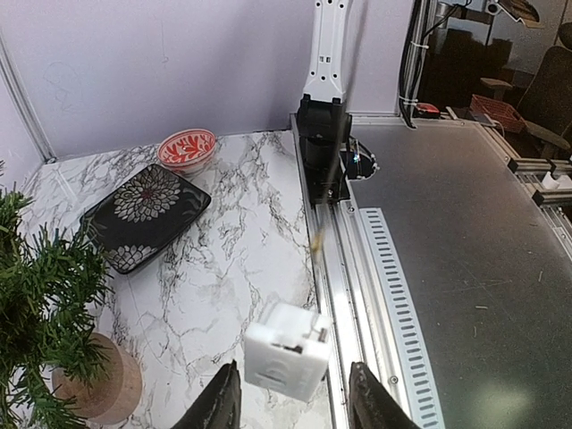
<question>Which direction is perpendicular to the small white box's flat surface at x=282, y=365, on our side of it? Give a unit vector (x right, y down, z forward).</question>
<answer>(-0.27, 0.43, -0.86)</answer>
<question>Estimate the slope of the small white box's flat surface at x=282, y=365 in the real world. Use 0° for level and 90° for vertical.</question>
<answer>70°.</answer>
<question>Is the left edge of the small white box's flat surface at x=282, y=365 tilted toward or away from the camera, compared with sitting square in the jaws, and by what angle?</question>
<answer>15° away from the camera.</answer>
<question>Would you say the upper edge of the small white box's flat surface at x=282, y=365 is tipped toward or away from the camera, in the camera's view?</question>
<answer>Toward the camera.</answer>
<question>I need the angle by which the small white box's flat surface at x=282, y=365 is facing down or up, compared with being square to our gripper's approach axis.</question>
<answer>2° down.</answer>
